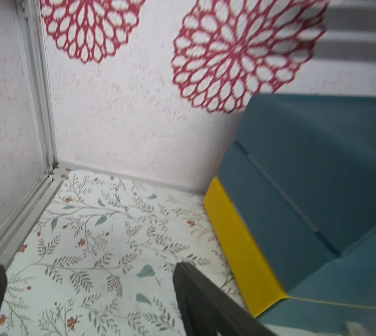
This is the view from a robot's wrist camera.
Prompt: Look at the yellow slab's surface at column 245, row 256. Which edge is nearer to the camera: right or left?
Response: The right edge.

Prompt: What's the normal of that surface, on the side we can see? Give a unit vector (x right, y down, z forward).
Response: (-0.92, -0.10, -0.38)

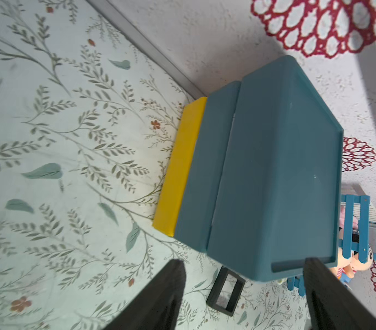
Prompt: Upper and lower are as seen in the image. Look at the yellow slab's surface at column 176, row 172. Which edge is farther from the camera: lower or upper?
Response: The upper edge.

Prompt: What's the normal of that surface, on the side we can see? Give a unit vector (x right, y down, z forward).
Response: (-0.84, -0.28, -0.47)

